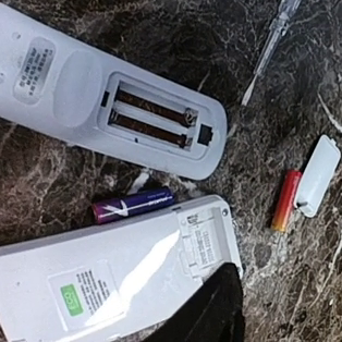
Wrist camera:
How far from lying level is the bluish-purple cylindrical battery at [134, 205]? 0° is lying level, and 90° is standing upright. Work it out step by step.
Ends: right [173, 194]; left [94, 215]
Axis, left to right (right, down, forward): (0.88, -0.21, 0.44)
Up: (0.43, 0.06, -0.90)
Result: 2 degrees
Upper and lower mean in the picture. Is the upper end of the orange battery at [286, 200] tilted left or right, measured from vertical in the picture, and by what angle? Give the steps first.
Ends: upper [295, 170]; lower [278, 231]
Result: right by 16 degrees
